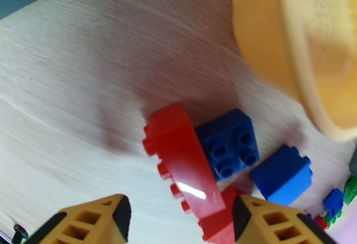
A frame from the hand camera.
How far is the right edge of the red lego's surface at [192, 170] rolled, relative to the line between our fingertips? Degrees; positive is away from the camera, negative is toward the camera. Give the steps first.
Normal (right, down, forward): [0.14, 0.33, -0.93]
Line between the fingertips: [1.00, 0.00, 0.00]
Result: 8

